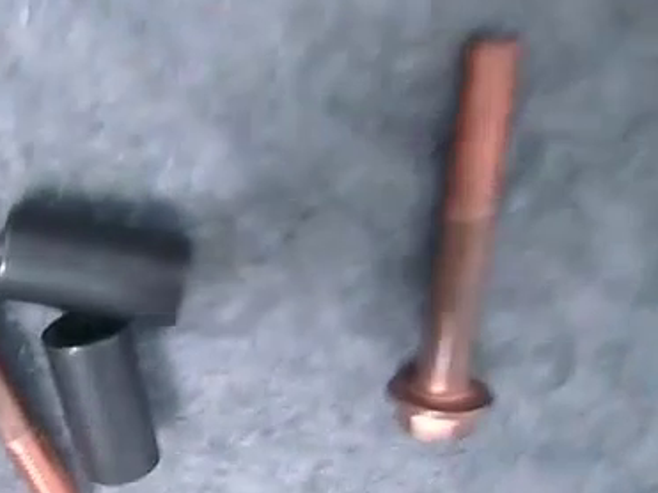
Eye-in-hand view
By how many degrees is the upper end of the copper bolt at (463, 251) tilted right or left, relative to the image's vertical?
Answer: 9 degrees right.
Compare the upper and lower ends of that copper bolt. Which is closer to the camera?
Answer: Upper.
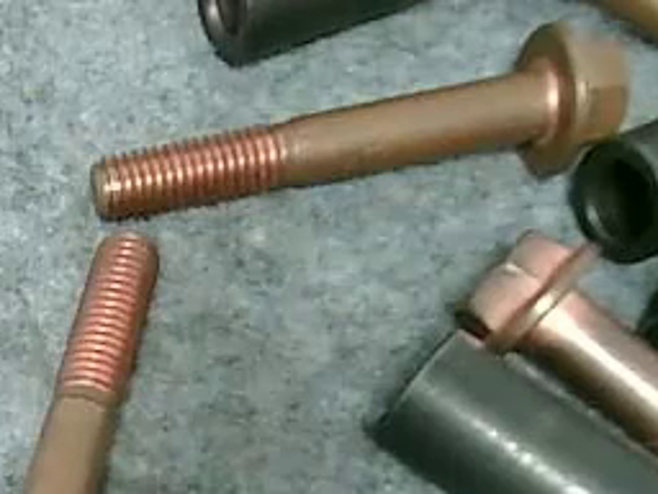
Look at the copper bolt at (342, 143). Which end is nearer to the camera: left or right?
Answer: Left.
